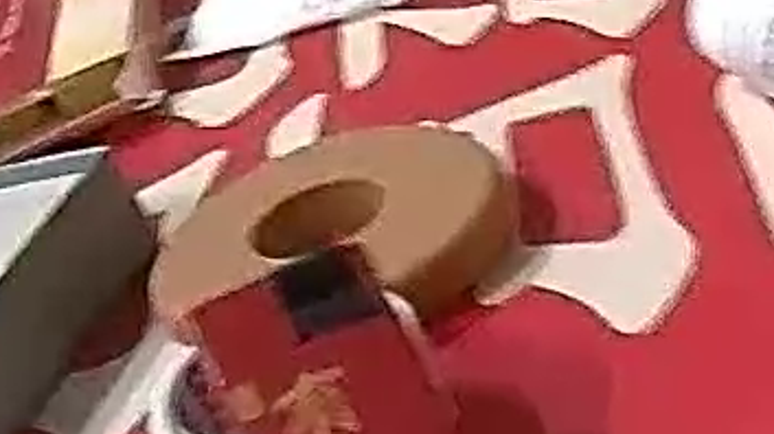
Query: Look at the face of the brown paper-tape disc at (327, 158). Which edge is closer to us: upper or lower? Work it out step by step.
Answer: Normal (right, down, forward): (-0.32, -0.79, -0.53)
Result: The lower edge.
